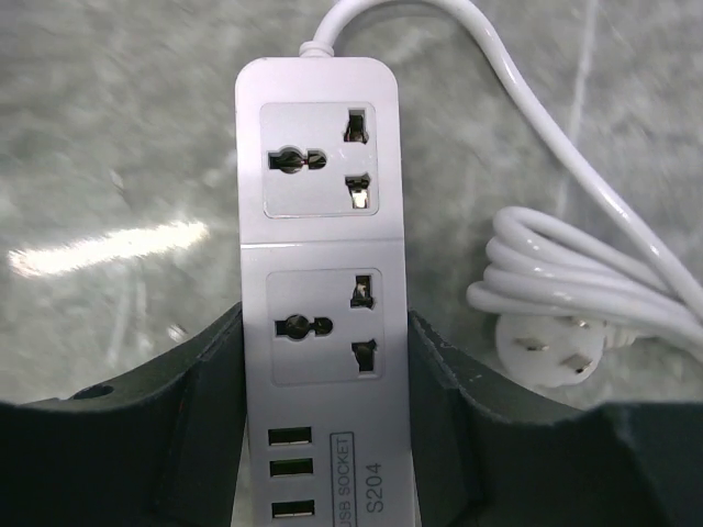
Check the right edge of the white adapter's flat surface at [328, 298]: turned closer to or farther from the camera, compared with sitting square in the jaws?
Farther from the camera.
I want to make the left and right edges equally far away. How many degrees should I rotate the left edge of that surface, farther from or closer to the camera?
Turn it farther from the camera by 6°.
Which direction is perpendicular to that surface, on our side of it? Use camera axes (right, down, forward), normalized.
[0.15, -0.02, -0.99]
